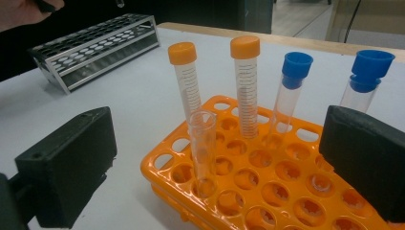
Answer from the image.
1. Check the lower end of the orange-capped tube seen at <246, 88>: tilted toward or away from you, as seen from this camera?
Away from me
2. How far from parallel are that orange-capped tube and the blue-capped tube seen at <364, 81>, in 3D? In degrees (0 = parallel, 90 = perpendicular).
6 degrees
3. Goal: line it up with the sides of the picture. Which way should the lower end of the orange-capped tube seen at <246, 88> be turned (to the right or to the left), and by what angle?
Turn it to the left by 2 degrees
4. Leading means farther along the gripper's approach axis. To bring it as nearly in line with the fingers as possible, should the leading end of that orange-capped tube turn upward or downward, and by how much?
Turn it upward by 73 degrees
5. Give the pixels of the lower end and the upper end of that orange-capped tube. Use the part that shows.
<248, 138> and <245, 36>
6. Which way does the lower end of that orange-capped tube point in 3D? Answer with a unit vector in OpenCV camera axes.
x=0.15, y=0.81, z=0.56
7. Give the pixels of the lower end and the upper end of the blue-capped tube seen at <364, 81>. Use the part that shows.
<352, 109> and <378, 50>
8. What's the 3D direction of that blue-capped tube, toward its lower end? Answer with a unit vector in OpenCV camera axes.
x=0.14, y=0.75, z=0.65
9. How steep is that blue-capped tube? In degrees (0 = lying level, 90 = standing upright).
89 degrees
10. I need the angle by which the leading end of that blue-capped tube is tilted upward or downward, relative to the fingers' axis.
Downward by 67 degrees
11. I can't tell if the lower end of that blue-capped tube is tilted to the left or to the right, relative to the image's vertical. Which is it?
To the left
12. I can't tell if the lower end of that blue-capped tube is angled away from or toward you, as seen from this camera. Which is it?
Away from me
